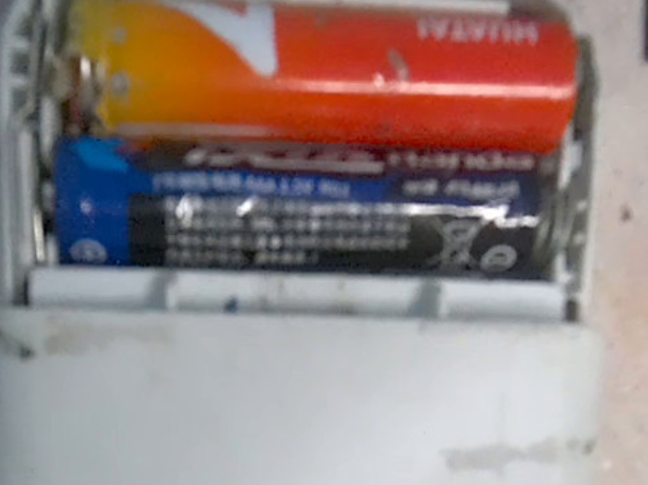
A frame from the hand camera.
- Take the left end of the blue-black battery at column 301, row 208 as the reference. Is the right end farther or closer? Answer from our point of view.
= Farther
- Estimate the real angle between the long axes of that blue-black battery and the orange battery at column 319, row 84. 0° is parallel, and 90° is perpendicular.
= 4 degrees
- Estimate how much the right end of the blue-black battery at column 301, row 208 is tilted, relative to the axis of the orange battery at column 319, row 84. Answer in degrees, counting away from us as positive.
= 3
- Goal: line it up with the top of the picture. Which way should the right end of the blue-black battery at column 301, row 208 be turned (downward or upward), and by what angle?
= 0 degrees
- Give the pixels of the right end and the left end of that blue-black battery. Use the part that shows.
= column 557, row 208 and column 49, row 208
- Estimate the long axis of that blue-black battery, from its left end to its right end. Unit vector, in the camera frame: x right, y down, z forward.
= x=0.99, y=0.00, z=0.16
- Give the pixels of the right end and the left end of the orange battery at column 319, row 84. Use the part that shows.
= column 576, row 103 and column 65, row 66
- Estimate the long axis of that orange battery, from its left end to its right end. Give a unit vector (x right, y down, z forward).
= x=0.99, y=0.06, z=0.12
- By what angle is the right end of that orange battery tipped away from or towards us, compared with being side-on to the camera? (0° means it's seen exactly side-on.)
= 6 degrees away
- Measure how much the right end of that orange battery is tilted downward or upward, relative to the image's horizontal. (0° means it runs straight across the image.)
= 4 degrees down
